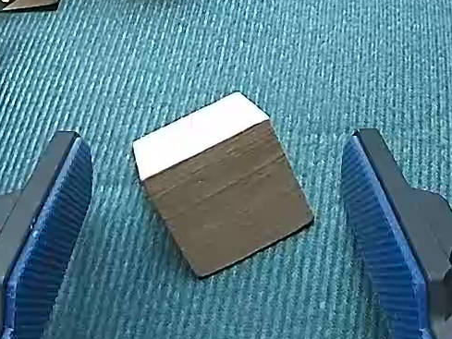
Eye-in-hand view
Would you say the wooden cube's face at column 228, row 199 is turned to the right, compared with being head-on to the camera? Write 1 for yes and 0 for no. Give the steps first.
Normal (right, down, forward): (0.20, 0.39, -0.90)
Result: 1
